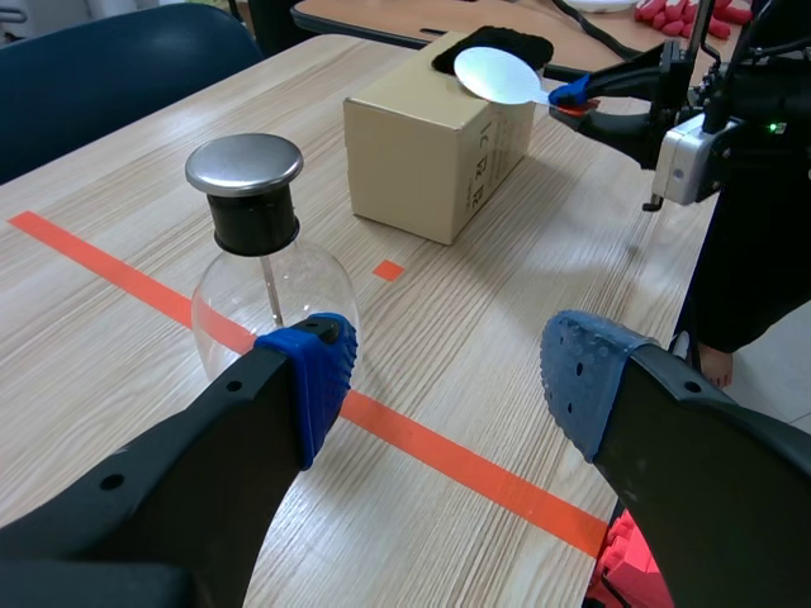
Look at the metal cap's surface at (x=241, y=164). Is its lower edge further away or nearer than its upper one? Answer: nearer
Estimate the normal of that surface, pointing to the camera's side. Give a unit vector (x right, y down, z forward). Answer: (0.05, -0.69, -0.72)
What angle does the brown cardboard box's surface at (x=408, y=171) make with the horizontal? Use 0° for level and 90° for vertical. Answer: 89 degrees
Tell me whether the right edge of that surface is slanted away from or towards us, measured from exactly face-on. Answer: towards us
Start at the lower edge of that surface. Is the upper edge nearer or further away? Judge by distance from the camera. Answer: nearer
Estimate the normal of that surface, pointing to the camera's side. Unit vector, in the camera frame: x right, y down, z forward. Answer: (-0.48, 0.62, -0.62)
